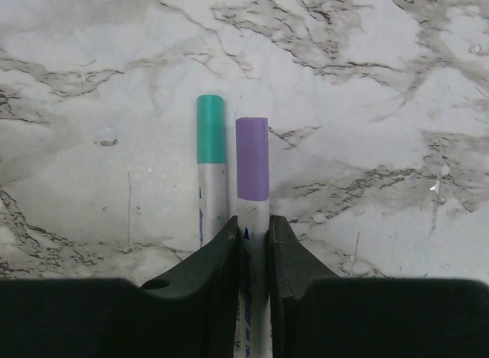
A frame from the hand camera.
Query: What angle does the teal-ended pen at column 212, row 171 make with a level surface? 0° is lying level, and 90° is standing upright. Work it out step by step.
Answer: Ends: upper column 210, row 94; lower column 214, row 246
Axis, lower to upper (right, down, forward): [-0.02, -1.00, -0.02]
Up: [-0.04, 0.01, -1.00]
Result: 1 degree
